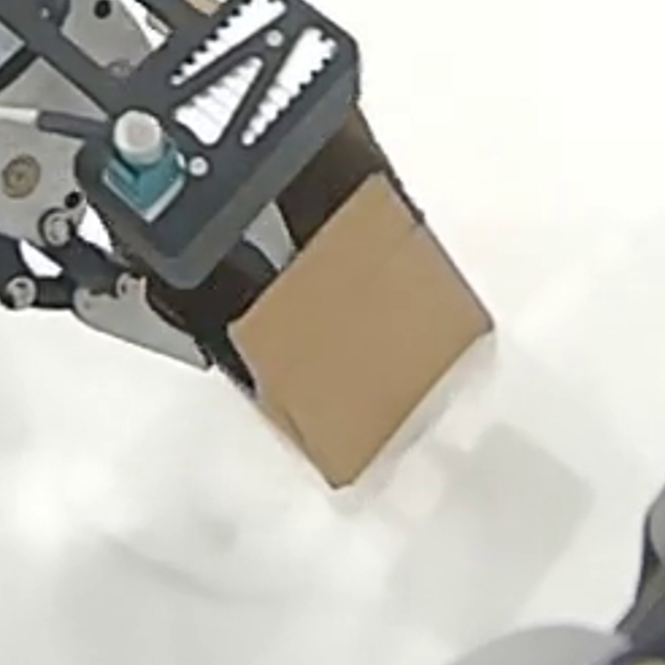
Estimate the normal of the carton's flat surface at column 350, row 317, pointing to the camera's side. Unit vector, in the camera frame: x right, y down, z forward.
x=0.58, y=0.57, z=-0.58
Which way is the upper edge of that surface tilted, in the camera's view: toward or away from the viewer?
Toward the viewer
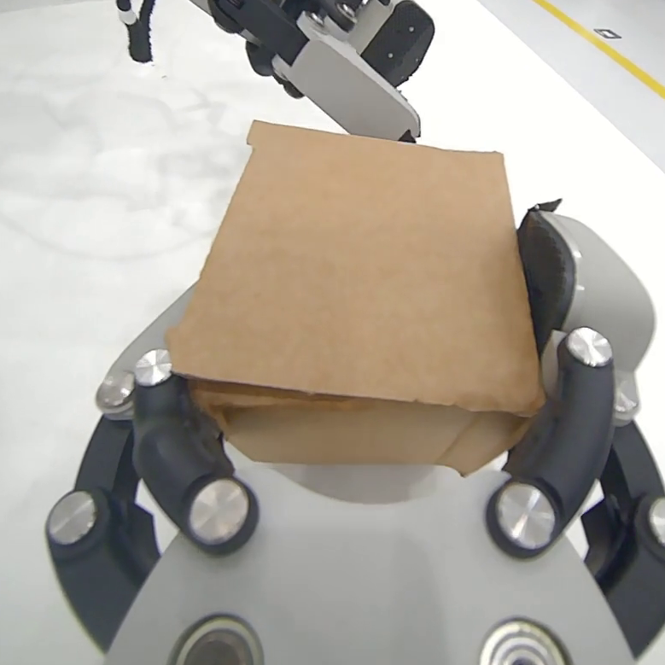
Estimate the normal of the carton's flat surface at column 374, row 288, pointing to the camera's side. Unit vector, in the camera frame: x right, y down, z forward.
x=-0.03, y=-0.42, z=-0.90
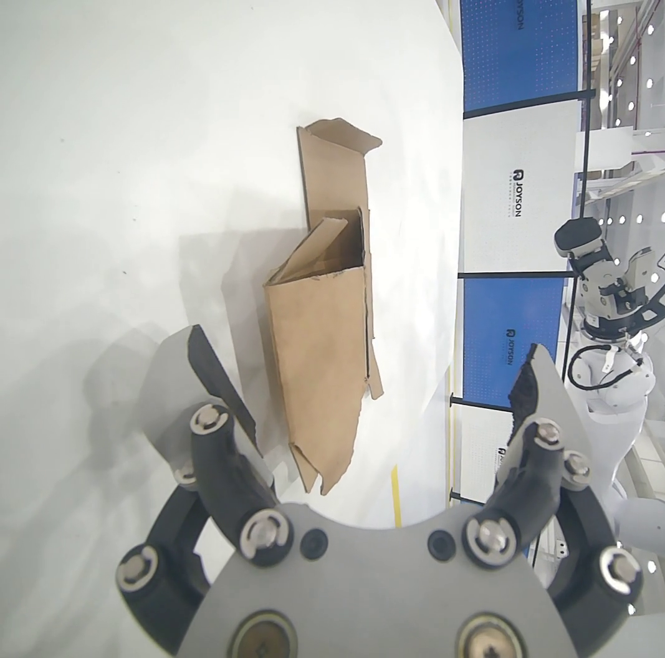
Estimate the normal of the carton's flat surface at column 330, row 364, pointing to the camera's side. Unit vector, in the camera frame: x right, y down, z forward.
x=0.80, y=0.14, z=-0.58
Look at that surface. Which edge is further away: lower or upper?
The lower edge
